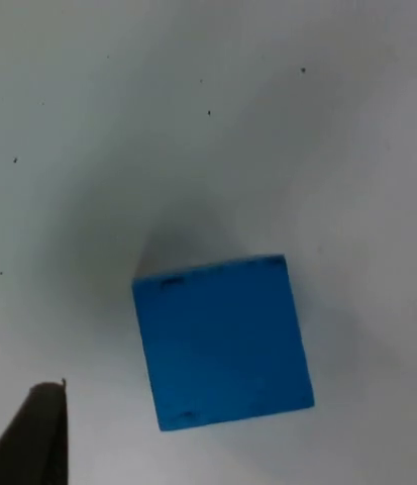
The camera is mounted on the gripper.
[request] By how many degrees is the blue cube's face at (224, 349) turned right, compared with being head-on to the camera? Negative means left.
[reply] 8
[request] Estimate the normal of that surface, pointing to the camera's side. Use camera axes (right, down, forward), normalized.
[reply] (0.12, -0.06, -0.99)
